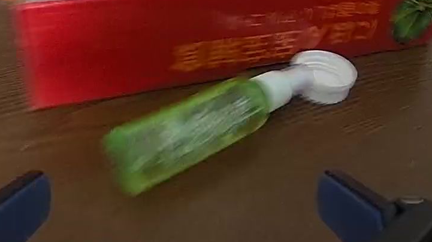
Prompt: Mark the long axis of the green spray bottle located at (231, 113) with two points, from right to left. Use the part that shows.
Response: (348, 55) and (112, 168)

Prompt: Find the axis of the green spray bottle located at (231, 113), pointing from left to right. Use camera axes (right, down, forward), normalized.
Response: (0.76, -0.36, 0.55)

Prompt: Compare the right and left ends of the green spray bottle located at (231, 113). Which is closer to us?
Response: The left end.

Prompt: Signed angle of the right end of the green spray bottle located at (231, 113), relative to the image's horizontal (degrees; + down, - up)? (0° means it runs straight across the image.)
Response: -26

